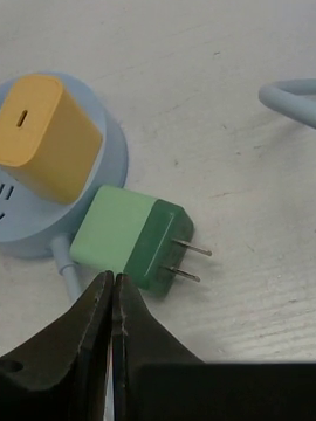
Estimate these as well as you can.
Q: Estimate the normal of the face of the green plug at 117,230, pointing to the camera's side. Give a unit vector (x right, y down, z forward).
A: [-0.26, -0.38, -0.89]
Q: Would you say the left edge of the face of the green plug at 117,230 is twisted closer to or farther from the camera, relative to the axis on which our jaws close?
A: farther from the camera
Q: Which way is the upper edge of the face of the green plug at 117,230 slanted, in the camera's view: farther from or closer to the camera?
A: farther from the camera
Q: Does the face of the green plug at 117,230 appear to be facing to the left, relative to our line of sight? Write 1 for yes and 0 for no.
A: 1
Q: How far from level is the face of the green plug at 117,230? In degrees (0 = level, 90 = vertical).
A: 2 deg
